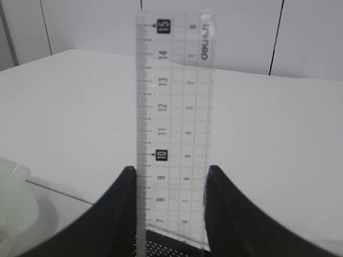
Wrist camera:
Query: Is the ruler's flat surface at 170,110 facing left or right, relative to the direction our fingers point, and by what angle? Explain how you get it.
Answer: Normal (right, down, forward): [0.01, 0.28, -0.96]
Fingers: [-0.02, -0.45, 0.89]
Result: 1 degree left.
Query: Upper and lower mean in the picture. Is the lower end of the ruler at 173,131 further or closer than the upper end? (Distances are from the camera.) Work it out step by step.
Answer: Ends: lower 174,256; upper 171,12
Axis, upper to lower (right, down, forward): [0.01, 0.96, 0.28]
Result: Further.
